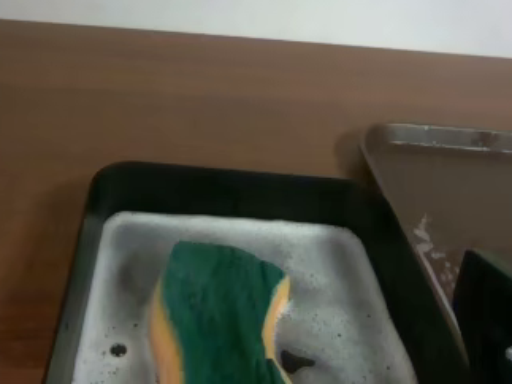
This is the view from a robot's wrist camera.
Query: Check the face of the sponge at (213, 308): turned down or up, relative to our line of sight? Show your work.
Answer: Normal (right, down, forward): [0.17, -0.74, -0.65]
Result: Up.
